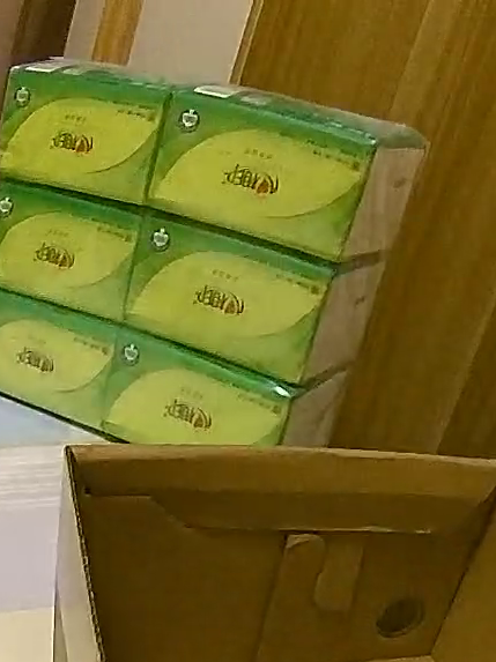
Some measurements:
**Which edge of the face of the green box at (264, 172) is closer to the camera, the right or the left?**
Right

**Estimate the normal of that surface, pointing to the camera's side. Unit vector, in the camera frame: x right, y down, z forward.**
(-0.44, 0.17, -0.88)

